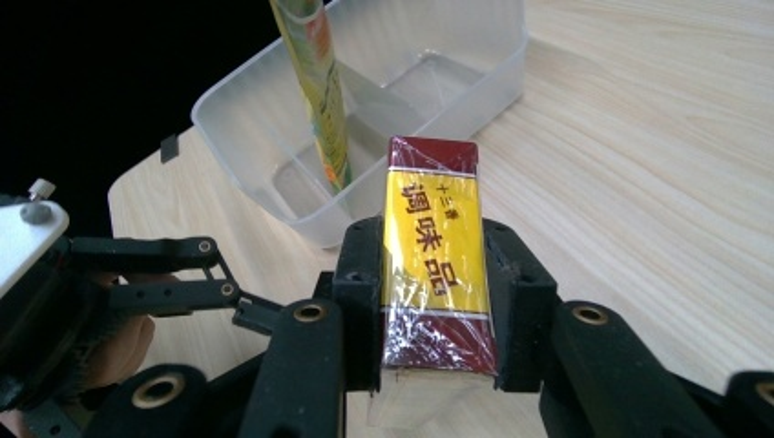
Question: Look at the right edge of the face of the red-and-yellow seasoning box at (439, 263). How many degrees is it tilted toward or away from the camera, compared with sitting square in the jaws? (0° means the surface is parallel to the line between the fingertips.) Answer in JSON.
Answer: {"direction": "away", "degrees": 3}

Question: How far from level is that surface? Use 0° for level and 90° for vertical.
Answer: 22°

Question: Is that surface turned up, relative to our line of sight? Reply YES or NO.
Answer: YES

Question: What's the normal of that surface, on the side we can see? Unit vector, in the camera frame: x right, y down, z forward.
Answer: x=0.06, y=-0.53, z=-0.84

